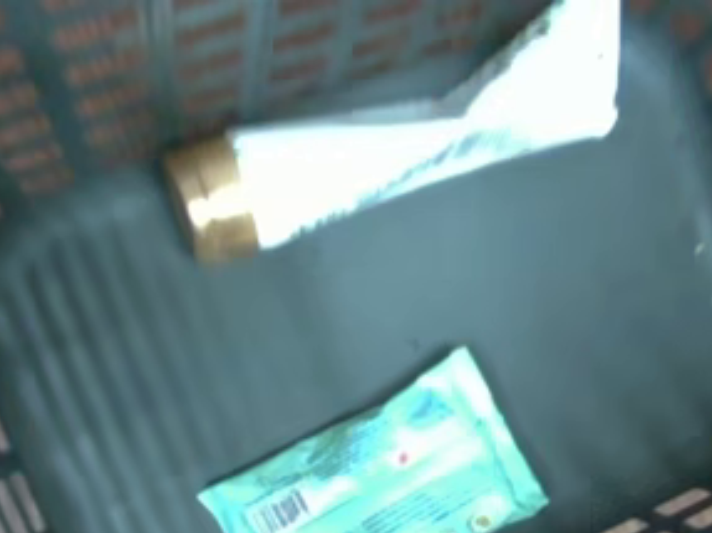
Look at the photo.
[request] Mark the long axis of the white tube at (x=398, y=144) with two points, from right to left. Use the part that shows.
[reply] (x=632, y=66) and (x=182, y=217)
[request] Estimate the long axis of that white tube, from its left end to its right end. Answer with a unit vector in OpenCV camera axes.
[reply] x=0.91, y=-0.33, z=0.27
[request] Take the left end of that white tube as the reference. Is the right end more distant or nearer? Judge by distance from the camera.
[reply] more distant
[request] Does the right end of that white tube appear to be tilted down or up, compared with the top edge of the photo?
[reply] up
